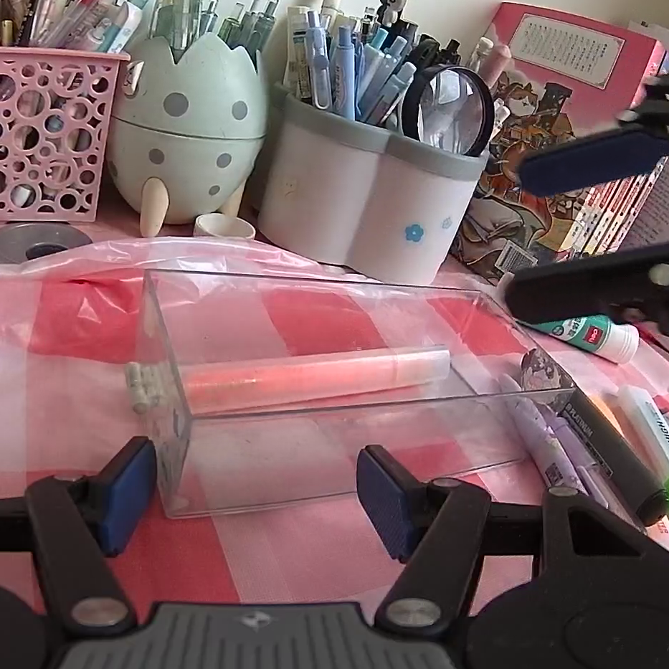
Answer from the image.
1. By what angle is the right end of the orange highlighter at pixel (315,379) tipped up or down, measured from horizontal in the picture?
7° up.
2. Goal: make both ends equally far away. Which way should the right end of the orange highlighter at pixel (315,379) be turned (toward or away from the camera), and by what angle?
Turn it 34° toward the camera.
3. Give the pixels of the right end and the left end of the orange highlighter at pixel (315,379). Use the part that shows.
(449,361) and (180,394)
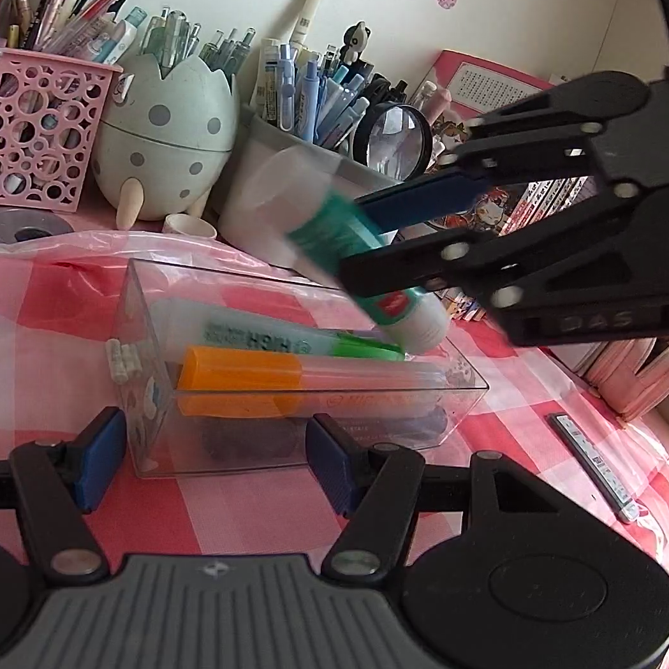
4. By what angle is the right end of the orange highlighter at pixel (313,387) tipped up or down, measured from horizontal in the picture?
3° down.
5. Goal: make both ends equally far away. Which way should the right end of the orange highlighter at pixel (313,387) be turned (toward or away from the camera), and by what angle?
Turn it 41° toward the camera.
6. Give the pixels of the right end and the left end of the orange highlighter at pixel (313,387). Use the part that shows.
(449,392) and (177,379)
